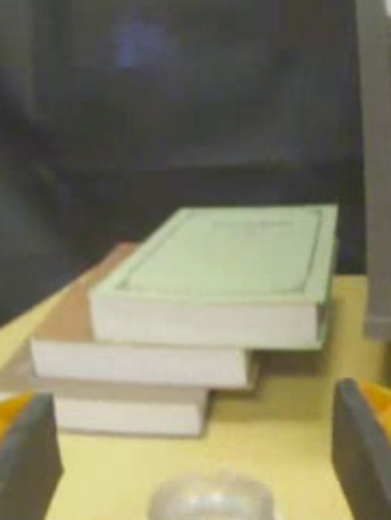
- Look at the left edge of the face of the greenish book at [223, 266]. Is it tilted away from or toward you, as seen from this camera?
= away
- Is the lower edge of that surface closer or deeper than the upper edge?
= closer
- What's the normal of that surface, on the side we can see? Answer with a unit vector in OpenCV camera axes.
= x=-0.10, y=-0.92, z=-0.38
